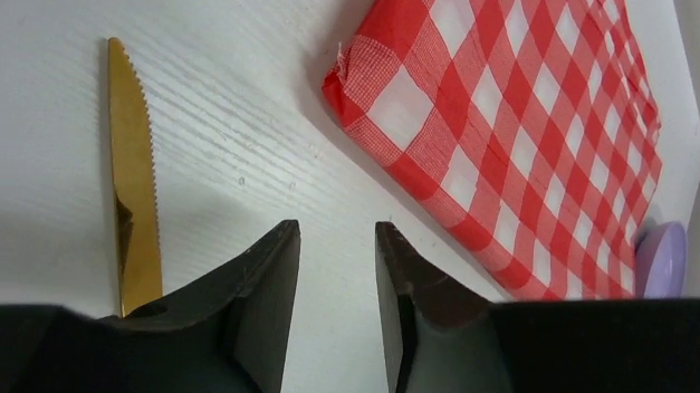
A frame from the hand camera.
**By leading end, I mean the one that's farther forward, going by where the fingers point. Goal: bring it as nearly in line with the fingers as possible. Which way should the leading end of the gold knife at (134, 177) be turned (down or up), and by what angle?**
Turn it down by 49°.

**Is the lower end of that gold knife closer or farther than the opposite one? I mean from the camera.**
Farther.

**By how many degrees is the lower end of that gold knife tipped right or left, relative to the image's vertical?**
Right by 4°.

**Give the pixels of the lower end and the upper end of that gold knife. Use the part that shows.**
(143, 312) and (125, 39)

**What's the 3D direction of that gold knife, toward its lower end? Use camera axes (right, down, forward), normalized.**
x=-0.02, y=0.98, z=0.21

